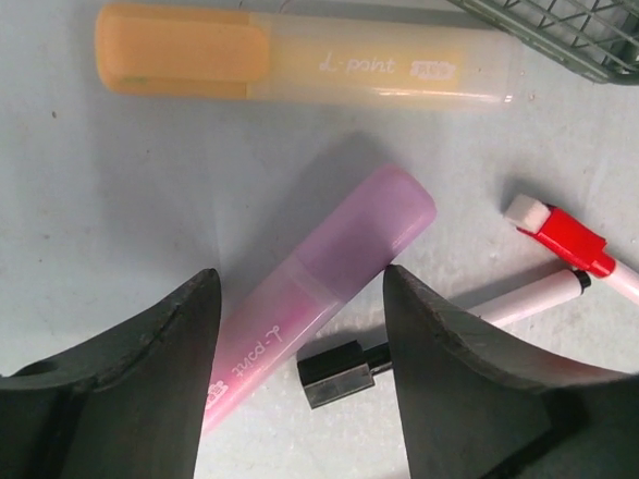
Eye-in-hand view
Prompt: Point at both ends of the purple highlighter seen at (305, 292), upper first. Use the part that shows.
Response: (414, 178) and (188, 414)

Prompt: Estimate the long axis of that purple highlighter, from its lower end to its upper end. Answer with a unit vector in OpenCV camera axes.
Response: x=0.69, y=-0.72, z=-0.07

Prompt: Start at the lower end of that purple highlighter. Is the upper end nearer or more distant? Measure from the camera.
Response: nearer

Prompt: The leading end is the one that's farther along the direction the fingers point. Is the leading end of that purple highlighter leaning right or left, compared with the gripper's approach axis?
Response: right

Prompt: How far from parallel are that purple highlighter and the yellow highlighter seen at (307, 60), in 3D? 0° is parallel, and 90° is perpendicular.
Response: 49 deg

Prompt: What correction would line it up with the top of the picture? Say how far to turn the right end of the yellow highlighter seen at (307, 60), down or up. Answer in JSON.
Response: {"turn": "up", "degrees": 4}

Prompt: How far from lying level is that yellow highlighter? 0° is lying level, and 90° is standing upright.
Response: 4 deg

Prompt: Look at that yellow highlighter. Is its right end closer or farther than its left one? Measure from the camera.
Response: farther

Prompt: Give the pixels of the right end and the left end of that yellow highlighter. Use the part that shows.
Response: (516, 75) and (95, 47)

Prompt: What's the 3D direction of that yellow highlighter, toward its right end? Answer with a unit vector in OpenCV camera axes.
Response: x=0.98, y=0.00, z=0.21

